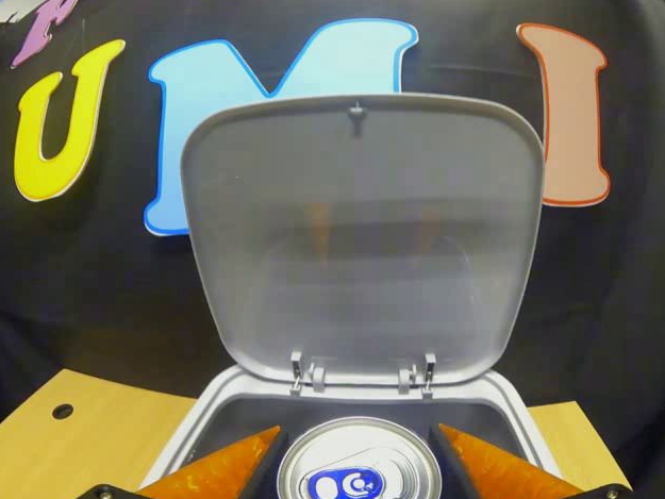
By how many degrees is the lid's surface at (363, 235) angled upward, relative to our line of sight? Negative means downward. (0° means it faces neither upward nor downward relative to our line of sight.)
-19

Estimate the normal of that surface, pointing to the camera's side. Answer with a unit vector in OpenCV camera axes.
x=-0.16, y=0.36, z=-0.92

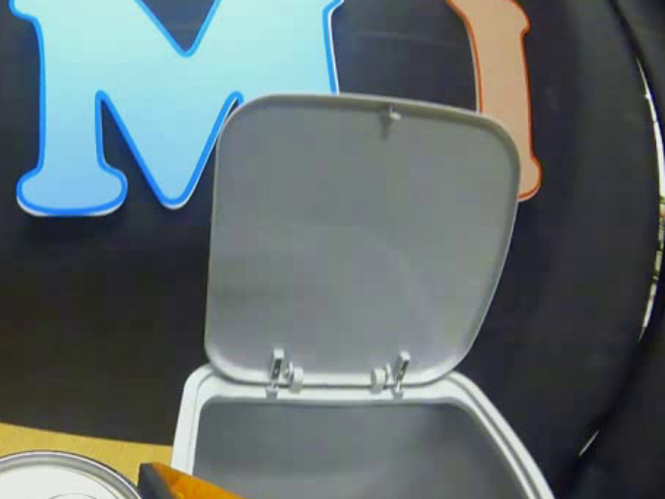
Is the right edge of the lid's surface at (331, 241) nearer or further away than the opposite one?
further away

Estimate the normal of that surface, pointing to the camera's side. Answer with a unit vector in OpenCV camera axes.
x=0.23, y=0.37, z=-0.90

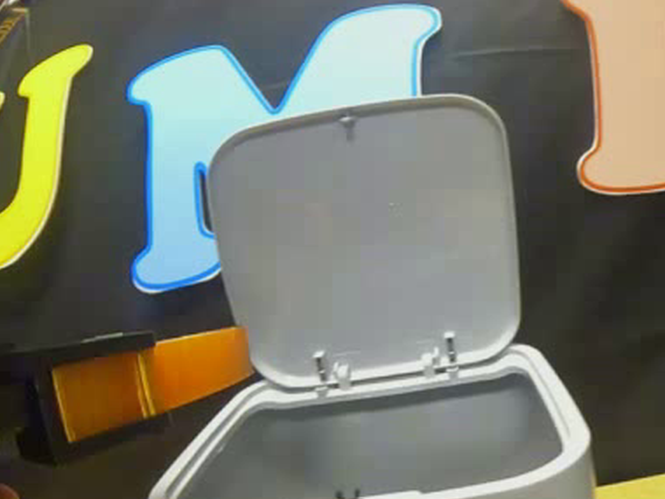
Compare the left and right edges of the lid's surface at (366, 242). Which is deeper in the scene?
the left edge

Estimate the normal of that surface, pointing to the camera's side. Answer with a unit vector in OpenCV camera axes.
x=-0.22, y=0.18, z=-0.96

